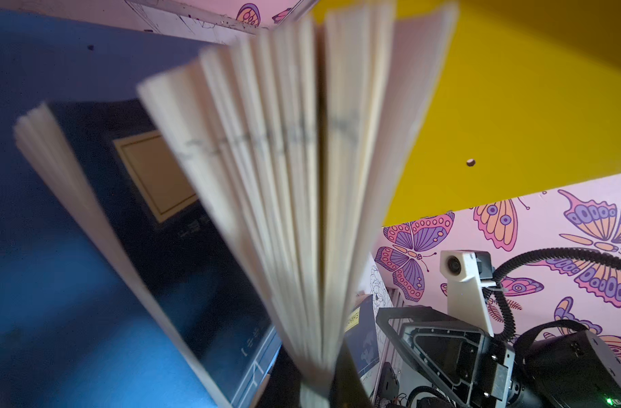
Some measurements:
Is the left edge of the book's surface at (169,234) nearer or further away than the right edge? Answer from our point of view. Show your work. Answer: Normal (right, down, forward): (0.81, -0.12, -0.57)
Result: Nearer.
